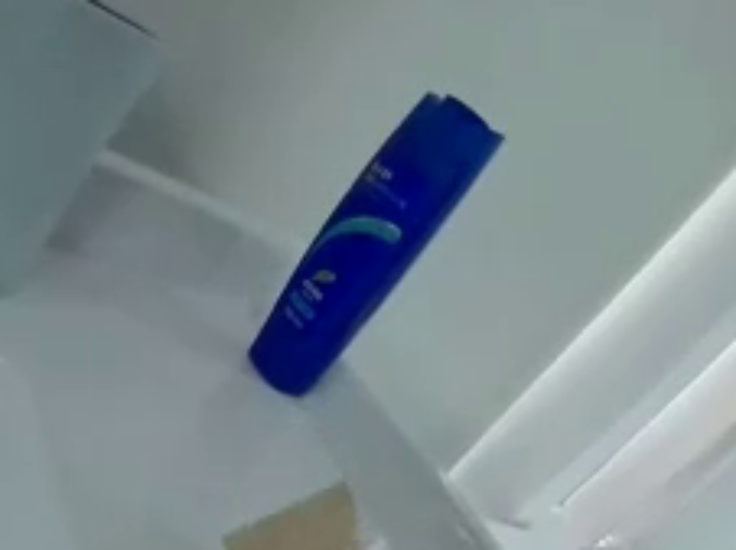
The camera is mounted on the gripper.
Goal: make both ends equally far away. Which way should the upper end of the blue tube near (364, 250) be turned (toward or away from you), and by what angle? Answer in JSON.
{"turn": "away", "degrees": 5}
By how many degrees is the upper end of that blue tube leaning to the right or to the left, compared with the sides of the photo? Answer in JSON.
{"direction": "right", "degrees": 36}
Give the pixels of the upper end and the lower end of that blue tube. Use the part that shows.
(469, 109) and (271, 386)
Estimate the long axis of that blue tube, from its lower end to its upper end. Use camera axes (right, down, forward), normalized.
[0.58, -0.81, -0.12]
